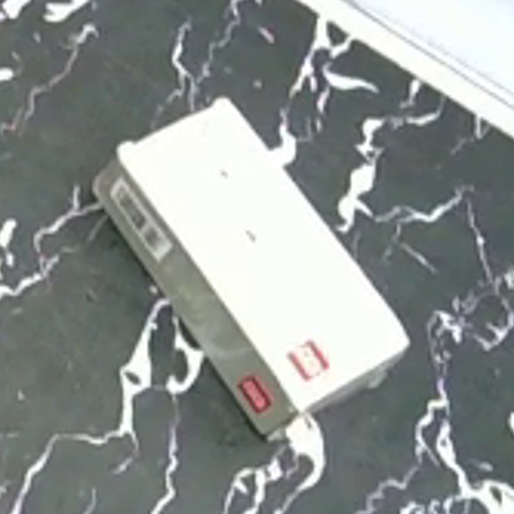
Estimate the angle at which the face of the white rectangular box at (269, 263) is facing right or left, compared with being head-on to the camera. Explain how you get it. Normal (right, down, forward): (0.39, -0.38, -0.84)
Result: Right by 25 degrees
